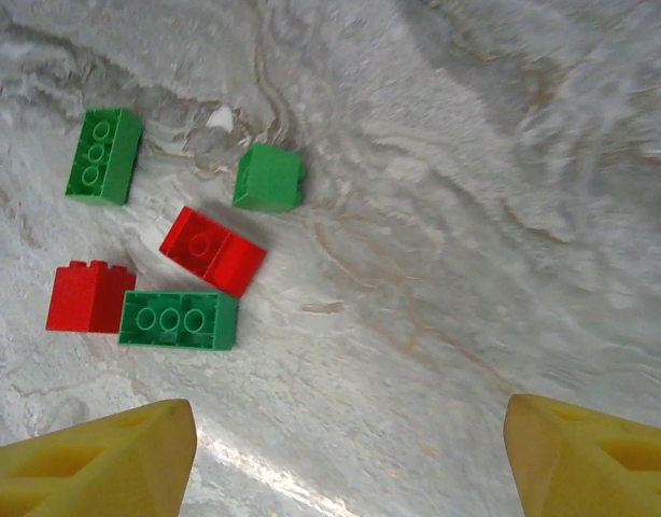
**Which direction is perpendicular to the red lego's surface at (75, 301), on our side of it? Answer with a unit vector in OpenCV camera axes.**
x=-0.26, y=-0.21, z=-0.94

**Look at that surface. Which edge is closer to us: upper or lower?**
the lower edge

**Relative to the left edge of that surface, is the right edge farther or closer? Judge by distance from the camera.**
closer

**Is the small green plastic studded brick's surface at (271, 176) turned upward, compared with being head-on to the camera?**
yes

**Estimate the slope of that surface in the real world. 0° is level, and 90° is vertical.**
45 degrees

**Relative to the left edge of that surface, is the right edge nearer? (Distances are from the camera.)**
no

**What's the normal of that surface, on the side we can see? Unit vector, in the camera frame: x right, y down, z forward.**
x=0.46, y=-0.09, z=-0.88

